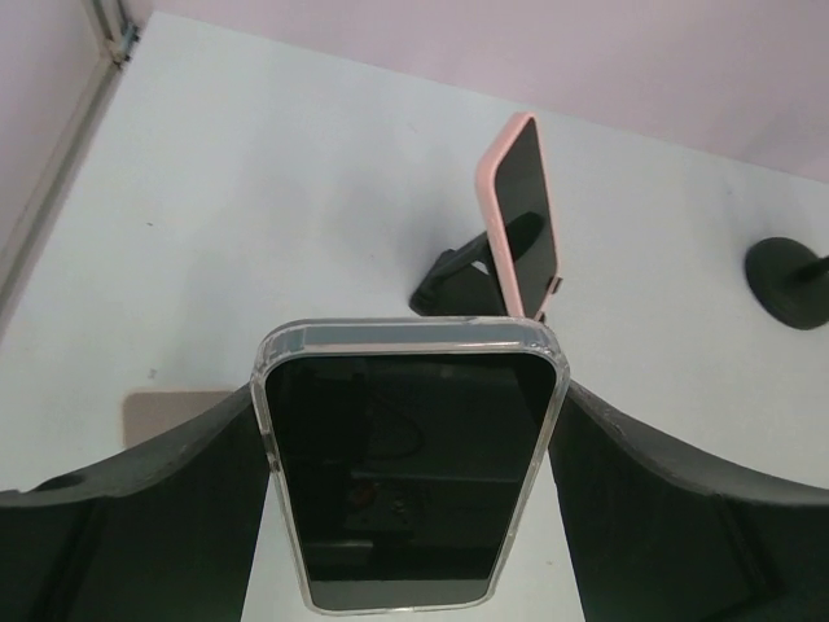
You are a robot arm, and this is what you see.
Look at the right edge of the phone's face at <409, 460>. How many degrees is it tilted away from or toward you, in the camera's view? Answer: 6 deg away from me
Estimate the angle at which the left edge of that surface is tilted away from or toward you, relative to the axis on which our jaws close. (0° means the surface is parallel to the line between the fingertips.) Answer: 5 deg toward me
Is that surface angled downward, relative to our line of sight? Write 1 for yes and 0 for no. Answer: 1
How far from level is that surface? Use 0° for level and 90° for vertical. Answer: 57 deg
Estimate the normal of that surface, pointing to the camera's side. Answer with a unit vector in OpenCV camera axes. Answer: [0.07, 0.55, -0.83]
